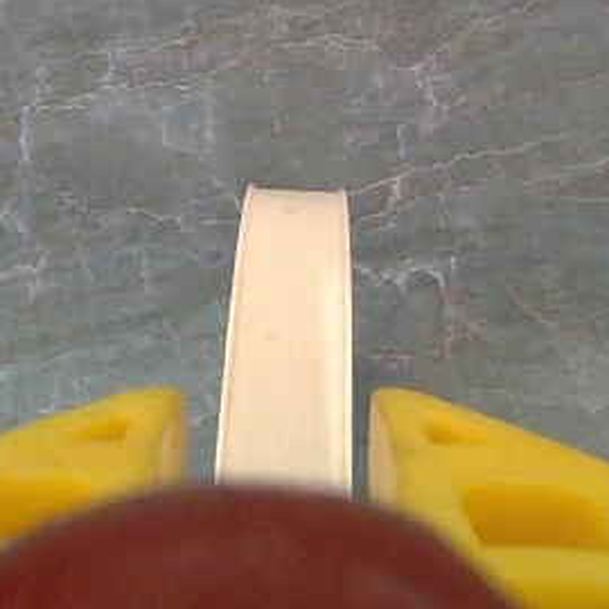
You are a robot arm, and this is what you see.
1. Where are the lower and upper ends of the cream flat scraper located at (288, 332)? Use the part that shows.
(278, 486) and (297, 189)
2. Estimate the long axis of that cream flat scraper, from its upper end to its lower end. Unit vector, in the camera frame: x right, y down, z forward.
(-0.05, 0.93, -0.37)
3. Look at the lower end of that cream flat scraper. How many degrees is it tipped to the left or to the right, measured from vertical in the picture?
To the left by 4 deg
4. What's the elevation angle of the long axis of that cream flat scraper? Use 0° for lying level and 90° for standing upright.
7 deg
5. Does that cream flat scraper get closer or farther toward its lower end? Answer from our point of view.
Closer
